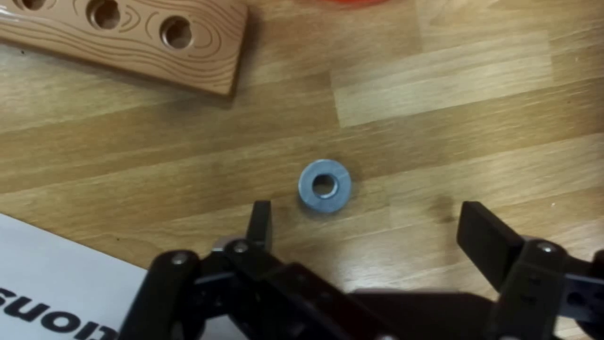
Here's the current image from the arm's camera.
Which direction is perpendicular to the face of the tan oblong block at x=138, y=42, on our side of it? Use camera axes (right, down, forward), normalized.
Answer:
[0.04, 0.06, -1.00]
